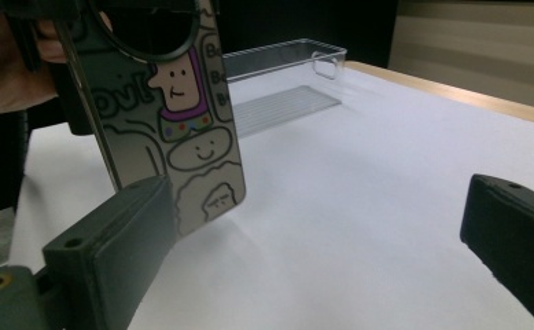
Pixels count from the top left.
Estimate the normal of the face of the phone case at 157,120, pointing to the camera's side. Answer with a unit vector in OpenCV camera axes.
[0.67, 0.18, -0.72]
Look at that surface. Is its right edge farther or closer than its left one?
Farther
